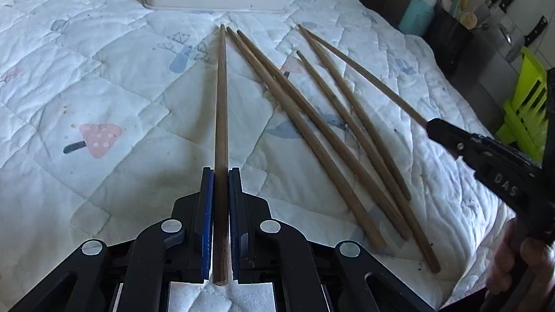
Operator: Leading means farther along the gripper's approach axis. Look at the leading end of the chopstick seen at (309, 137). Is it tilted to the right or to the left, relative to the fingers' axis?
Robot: left
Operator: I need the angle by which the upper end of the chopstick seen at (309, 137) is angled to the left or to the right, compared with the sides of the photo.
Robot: 35 degrees left
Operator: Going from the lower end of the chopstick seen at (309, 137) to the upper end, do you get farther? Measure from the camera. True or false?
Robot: true
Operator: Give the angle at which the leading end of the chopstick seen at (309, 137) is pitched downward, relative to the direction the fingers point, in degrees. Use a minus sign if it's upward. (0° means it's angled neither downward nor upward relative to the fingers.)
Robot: -35
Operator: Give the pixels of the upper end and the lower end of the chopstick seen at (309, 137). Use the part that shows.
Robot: (227, 28) and (381, 250)
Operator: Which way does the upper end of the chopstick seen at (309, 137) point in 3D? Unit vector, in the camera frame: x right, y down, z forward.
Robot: (-0.49, -0.80, 0.35)
